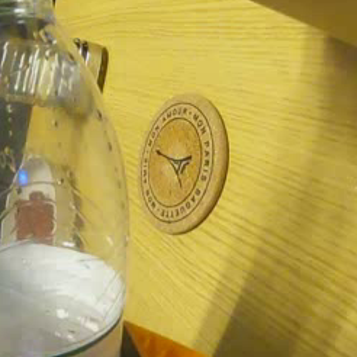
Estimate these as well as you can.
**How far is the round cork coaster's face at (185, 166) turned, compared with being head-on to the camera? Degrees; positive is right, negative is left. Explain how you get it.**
Normal (right, down, forward): x=-0.79, y=-0.15, z=-0.60
Result: -52

